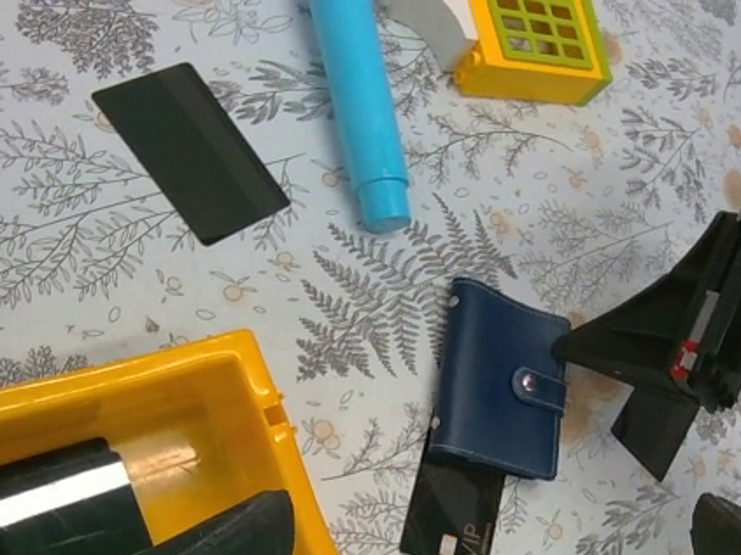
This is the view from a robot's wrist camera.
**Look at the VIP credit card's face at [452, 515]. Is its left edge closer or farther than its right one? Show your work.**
Normal (right, down, forward): [0.37, -0.36, -0.86]
Result: Closer.

